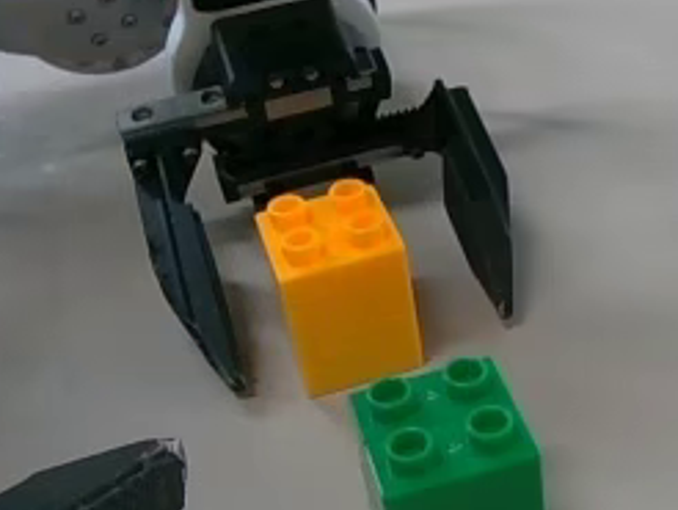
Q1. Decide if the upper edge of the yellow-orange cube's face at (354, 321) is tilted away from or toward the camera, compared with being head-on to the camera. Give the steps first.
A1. Normal (right, down, forward): (0.20, 0.54, -0.82)
Result: Toward

